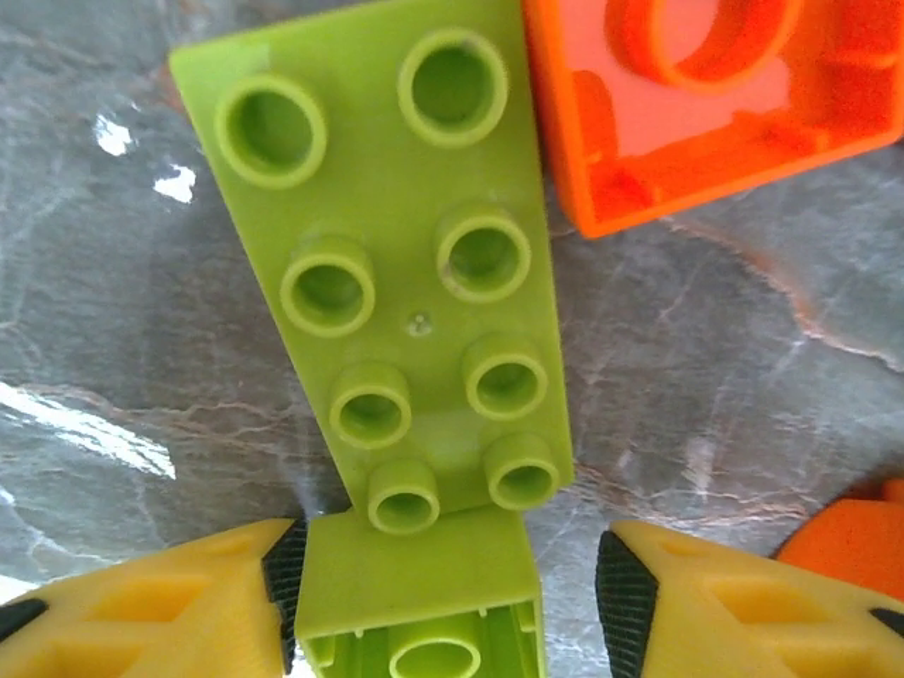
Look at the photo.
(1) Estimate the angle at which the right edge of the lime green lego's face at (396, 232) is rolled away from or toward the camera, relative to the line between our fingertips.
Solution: Away from the camera by 5°
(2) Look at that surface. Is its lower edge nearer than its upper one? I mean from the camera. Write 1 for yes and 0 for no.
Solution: 0
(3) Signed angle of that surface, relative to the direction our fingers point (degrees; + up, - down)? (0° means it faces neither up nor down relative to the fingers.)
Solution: -7
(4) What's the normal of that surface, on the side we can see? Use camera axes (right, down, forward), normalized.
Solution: (0.08, 0.53, -0.84)
